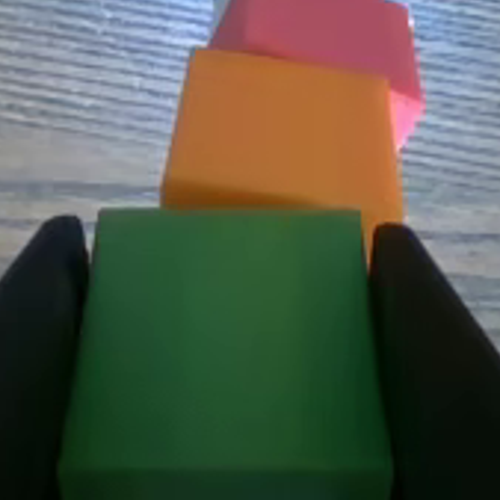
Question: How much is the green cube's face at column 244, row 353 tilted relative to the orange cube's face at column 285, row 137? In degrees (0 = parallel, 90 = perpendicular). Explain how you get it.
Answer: Normal (right, down, forward): [-0.03, -0.56, -0.83]
Other normal: [0.13, -0.56, -0.82]
Result: 9 degrees

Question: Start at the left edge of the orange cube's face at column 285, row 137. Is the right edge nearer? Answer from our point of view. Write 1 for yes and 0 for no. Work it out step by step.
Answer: Normal (right, down, forward): [0.13, -0.56, -0.82]
Result: 0

